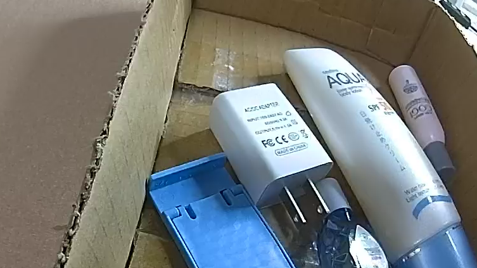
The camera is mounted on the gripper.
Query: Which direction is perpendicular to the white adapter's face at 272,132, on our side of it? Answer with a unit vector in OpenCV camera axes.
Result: x=0.24, y=-0.65, z=-0.72
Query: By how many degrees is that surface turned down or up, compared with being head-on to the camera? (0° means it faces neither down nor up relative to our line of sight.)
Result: Up by 43°.
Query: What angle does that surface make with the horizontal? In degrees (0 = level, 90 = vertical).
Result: 1°.
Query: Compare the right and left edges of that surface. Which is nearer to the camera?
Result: The left edge.
